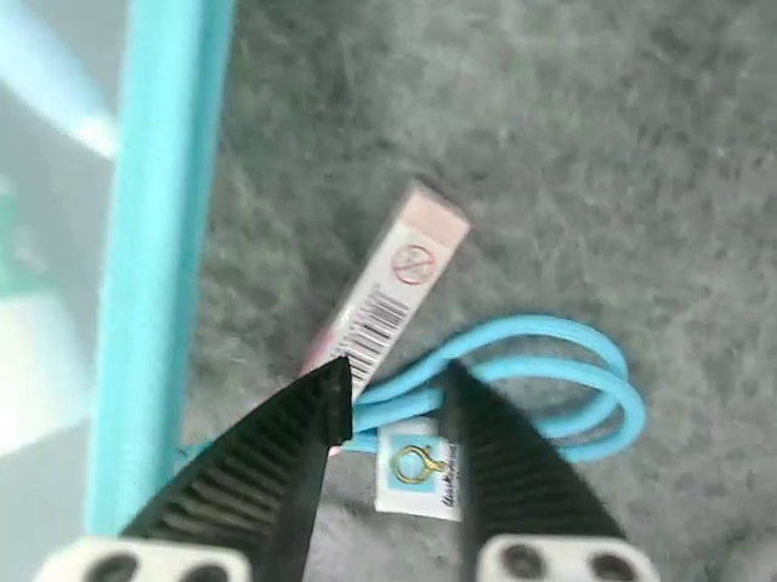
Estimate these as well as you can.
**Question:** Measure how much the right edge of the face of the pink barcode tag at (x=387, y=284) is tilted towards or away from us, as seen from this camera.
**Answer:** 0°

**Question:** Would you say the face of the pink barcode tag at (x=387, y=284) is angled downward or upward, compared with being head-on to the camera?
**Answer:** down

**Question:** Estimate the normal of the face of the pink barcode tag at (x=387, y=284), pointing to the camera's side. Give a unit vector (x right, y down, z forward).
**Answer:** [0.00, 0.41, -0.91]

